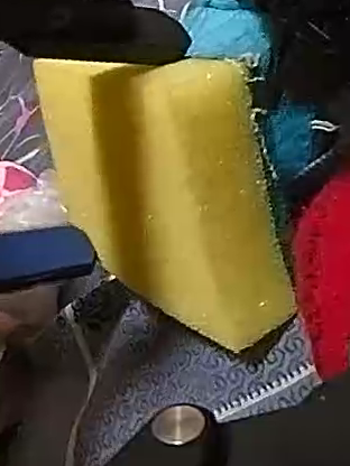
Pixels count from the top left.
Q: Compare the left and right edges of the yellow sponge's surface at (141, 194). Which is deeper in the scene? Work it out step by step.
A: Normal (right, down, forward): (-0.82, 0.36, -0.45)
Result: Left.
